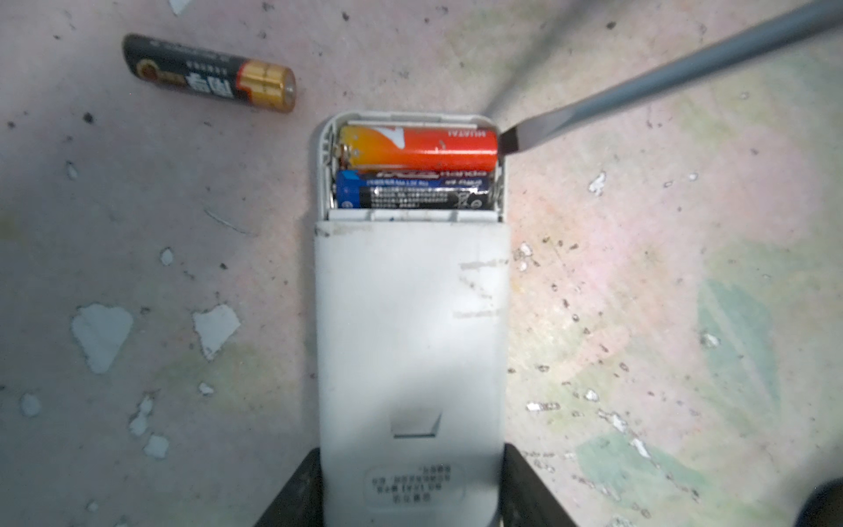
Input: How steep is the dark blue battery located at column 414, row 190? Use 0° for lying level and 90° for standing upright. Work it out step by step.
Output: Ends: right column 494, row 190; left column 335, row 191
Axis, left to right (right, down, forward): x=0.99, y=-0.02, z=0.10
Up: x=0.07, y=0.01, z=-1.00
Result: 2 degrees.
